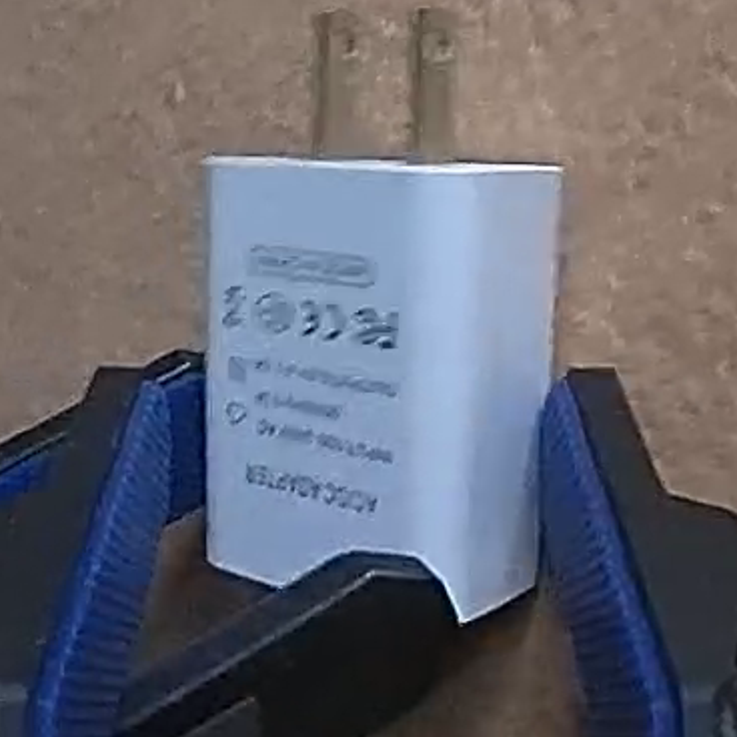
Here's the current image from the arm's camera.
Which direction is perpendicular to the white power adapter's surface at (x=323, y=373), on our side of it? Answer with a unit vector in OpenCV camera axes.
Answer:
[-0.59, 0.13, -0.80]
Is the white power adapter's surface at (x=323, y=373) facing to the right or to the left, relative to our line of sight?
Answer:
Left.
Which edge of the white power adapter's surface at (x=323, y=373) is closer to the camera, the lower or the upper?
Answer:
Upper.
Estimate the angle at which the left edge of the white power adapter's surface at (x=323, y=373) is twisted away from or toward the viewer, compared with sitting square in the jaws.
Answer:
37° away.
